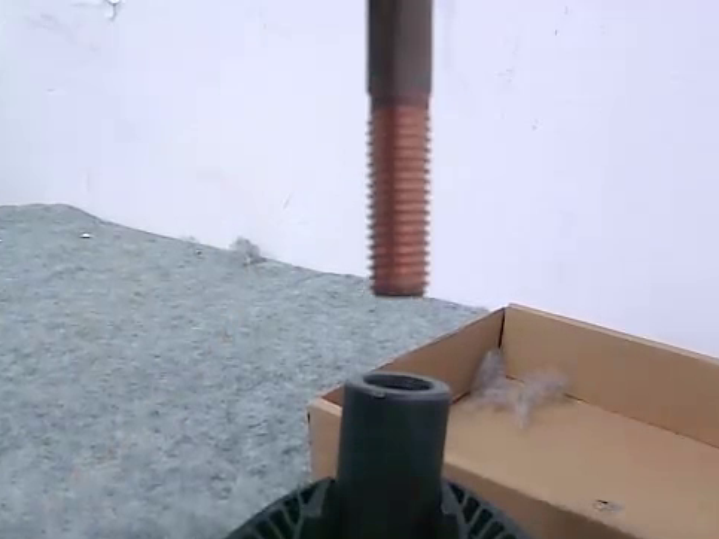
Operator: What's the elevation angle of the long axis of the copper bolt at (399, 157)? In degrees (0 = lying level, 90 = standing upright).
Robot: 78 degrees
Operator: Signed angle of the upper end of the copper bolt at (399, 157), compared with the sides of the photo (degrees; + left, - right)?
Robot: -1
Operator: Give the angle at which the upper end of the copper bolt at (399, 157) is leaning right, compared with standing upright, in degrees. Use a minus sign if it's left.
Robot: -1
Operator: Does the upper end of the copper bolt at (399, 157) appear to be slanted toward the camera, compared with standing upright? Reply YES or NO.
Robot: NO
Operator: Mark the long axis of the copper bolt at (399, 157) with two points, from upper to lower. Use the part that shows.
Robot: (401, 0) and (396, 295)
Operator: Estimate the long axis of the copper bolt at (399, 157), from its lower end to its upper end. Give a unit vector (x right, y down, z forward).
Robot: x=0.01, y=-1.00, z=-0.09
